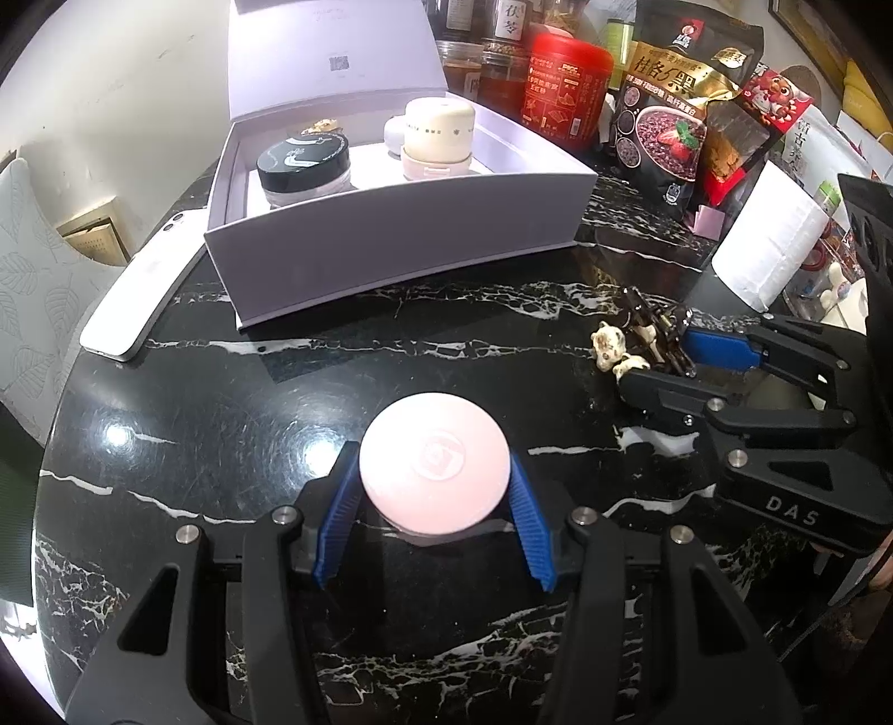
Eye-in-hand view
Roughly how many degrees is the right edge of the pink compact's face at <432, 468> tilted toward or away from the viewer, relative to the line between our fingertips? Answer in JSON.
{"direction": "away", "degrees": 3}
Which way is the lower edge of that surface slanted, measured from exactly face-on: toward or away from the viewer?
toward
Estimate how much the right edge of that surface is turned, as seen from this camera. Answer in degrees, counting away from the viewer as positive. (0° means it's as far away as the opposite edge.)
3
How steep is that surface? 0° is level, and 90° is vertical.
1°
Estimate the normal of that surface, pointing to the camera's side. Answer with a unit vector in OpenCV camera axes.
[0.09, -0.56, -0.83]
